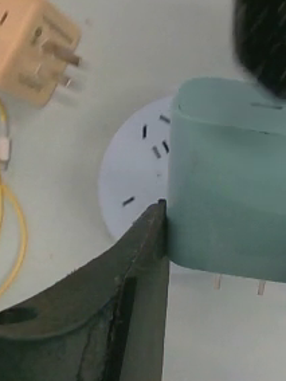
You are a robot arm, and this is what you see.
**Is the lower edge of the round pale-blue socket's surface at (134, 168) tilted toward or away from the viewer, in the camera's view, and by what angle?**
Toward the viewer by 10°

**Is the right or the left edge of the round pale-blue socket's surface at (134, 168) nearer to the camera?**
The right edge

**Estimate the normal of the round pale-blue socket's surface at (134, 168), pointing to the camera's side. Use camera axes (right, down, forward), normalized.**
x=-0.37, y=-0.13, z=-0.92

